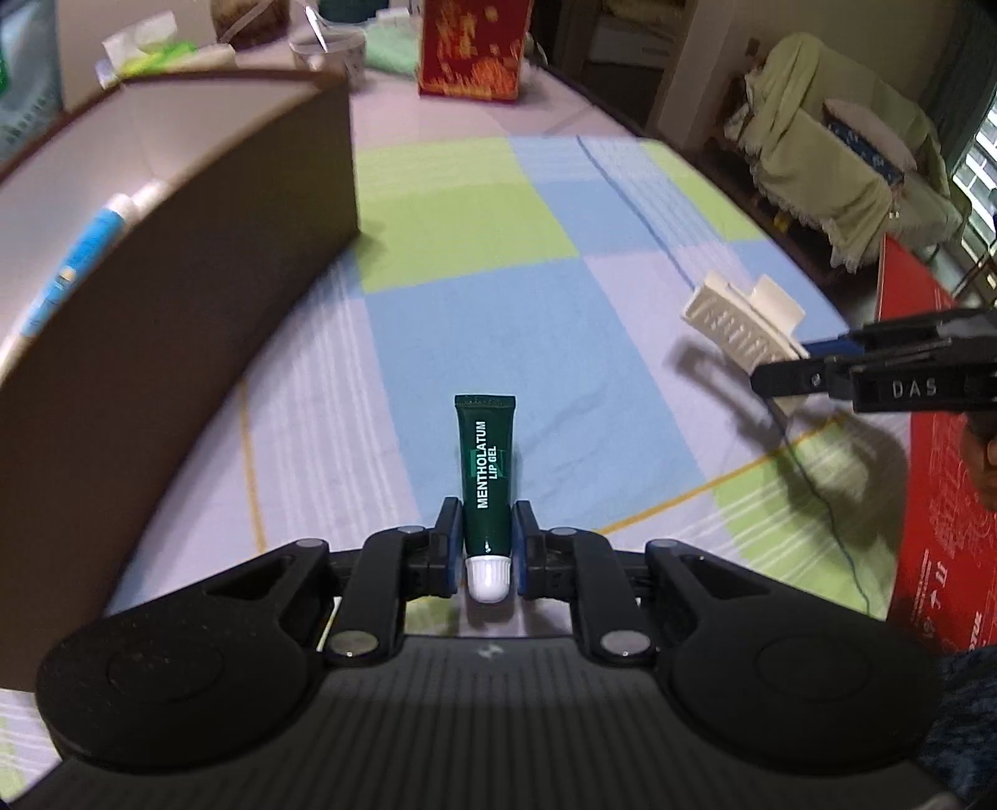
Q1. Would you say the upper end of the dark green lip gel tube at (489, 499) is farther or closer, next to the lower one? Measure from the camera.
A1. farther

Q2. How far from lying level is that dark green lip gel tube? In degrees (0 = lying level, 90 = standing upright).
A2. 2 degrees

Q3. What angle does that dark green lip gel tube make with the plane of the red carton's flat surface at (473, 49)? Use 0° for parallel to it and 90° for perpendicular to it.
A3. 84 degrees

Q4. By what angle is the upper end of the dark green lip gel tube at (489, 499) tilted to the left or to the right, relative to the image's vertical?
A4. 2 degrees left

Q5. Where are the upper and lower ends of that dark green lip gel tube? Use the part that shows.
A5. (486, 394) and (492, 603)

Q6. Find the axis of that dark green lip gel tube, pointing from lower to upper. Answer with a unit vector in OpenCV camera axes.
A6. (-0.04, -0.88, 0.47)

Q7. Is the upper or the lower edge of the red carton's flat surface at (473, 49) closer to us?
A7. upper

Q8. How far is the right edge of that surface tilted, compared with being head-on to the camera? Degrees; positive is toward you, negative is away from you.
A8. 6

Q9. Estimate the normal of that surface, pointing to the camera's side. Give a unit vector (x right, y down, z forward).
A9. (-0.06, 0.87, -0.50)

